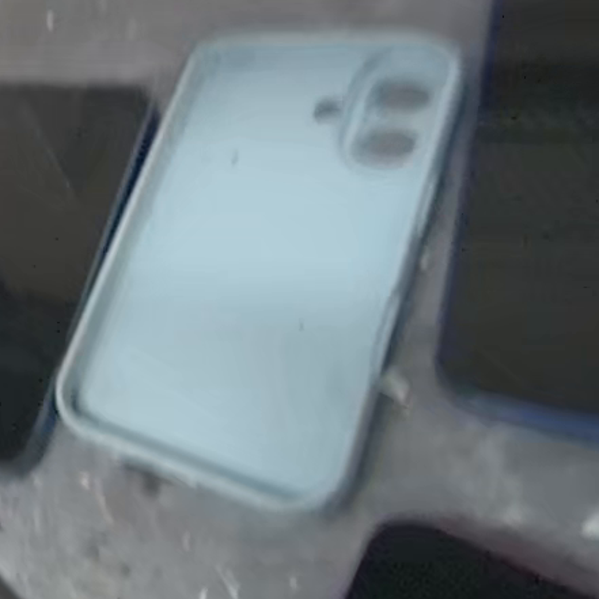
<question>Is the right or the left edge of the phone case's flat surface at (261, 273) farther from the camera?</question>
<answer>left</answer>
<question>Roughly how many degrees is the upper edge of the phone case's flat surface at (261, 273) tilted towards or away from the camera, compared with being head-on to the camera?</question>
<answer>33° away</answer>
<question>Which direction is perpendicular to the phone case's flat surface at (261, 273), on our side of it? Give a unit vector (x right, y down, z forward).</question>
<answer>[-0.17, -0.51, -0.84]</answer>
